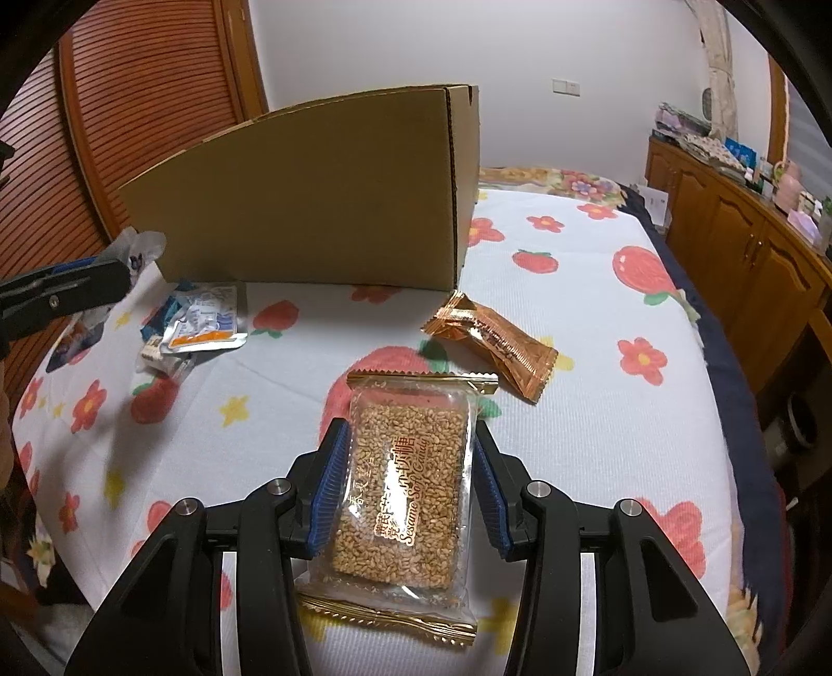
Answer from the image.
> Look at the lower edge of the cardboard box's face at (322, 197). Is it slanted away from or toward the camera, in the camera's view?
Away from the camera
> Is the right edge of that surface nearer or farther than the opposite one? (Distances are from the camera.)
Nearer
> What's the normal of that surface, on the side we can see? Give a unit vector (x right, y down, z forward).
x=-0.21, y=0.74, z=-0.64
